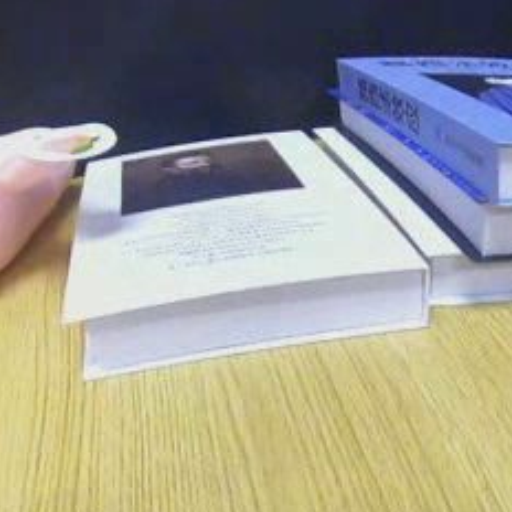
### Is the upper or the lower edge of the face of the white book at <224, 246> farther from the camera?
the upper edge

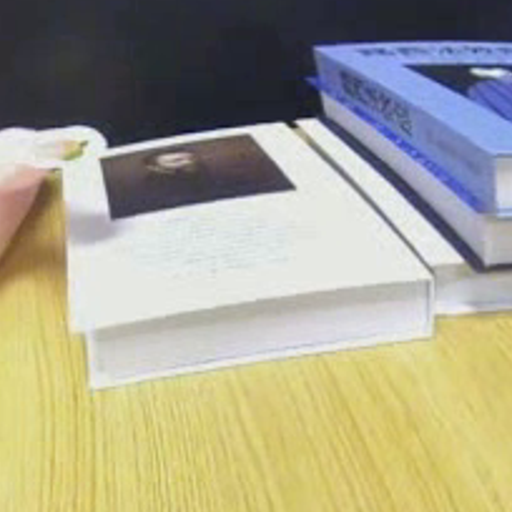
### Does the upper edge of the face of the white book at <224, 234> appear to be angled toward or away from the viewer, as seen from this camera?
away from the viewer

